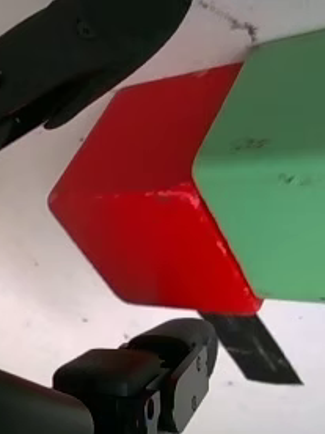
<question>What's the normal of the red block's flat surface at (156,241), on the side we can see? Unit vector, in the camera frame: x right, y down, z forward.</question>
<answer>[-0.38, 0.72, -0.59]</answer>
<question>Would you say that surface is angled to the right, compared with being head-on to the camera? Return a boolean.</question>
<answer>False</answer>
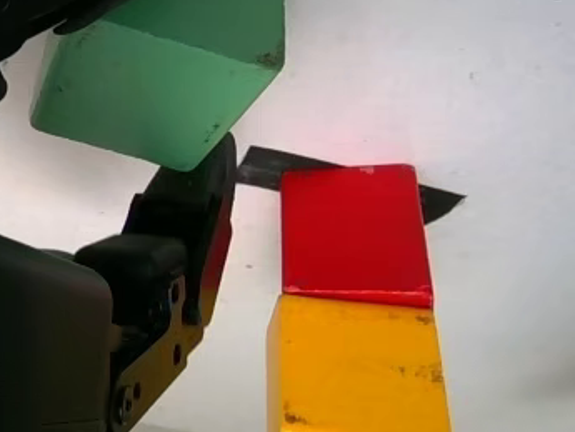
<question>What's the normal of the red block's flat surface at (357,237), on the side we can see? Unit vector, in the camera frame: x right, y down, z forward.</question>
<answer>[-0.07, -0.45, -0.89]</answer>
